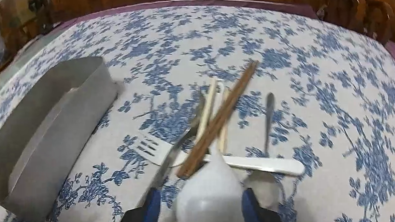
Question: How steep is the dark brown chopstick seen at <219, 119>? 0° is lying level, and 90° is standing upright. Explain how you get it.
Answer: Ends: upper <256, 60>; lower <181, 178>
Axis, lower to upper (right, down, forward): (0.46, -0.59, 0.67)
Up: (-0.09, -0.71, -0.70)
Result: 5 degrees

